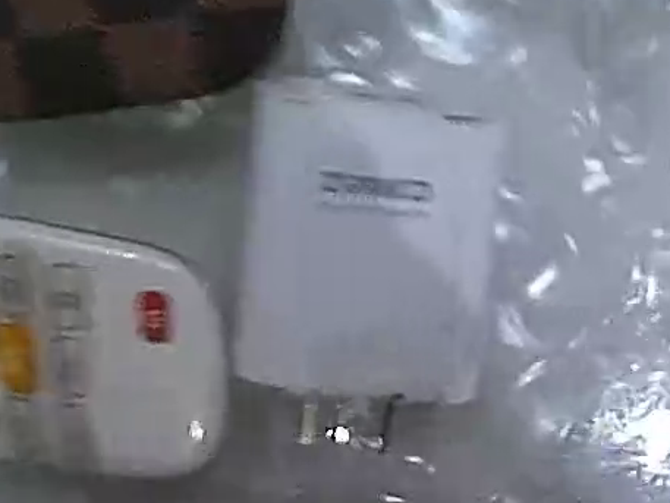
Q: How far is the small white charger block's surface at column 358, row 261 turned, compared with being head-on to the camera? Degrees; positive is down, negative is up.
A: 20
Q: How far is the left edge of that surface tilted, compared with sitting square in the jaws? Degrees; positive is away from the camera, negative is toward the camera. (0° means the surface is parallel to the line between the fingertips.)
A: 4
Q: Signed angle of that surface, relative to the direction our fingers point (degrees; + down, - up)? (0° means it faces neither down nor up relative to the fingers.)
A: -17
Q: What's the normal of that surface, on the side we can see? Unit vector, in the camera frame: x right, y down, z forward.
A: (-0.08, 0.33, -0.94)
